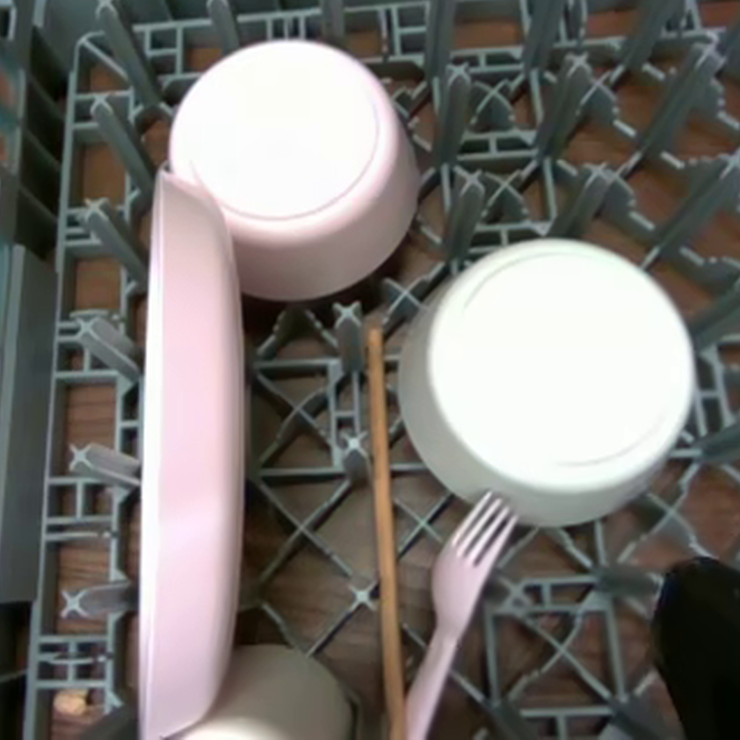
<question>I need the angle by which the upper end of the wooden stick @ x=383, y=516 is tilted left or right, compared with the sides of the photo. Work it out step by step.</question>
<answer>Ends: upper x=371, y=321; lower x=396, y=738
Result: 3 degrees left.</answer>
